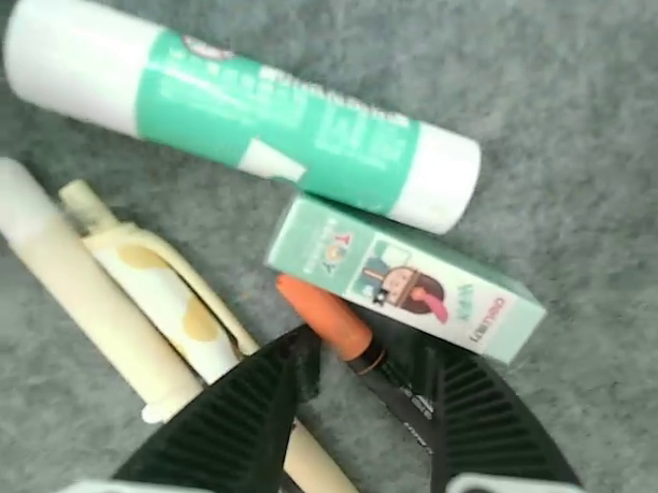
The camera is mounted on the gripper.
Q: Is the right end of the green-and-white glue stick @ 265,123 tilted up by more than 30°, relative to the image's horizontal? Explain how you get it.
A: Ends: right 471,195; left 6,34
Result: no
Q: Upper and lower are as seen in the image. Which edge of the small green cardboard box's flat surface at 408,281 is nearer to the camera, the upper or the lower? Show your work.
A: Normal (right, down, forward): (0.01, 0.39, -0.92)
Result: upper
